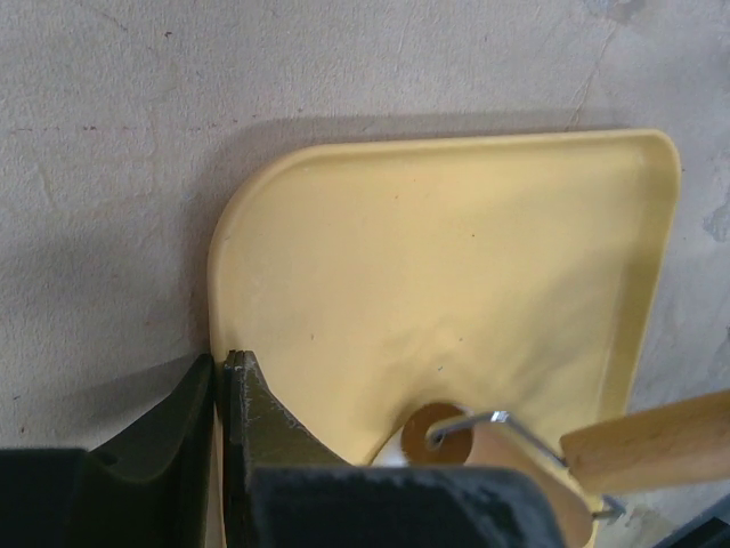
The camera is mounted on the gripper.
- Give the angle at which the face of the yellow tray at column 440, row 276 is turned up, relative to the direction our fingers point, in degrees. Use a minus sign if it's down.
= 31
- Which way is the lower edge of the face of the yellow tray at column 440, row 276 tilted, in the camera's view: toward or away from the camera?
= away
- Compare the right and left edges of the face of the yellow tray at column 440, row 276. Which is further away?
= right
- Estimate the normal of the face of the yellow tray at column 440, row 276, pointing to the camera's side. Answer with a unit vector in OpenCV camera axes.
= (0.60, 0.27, -0.75)
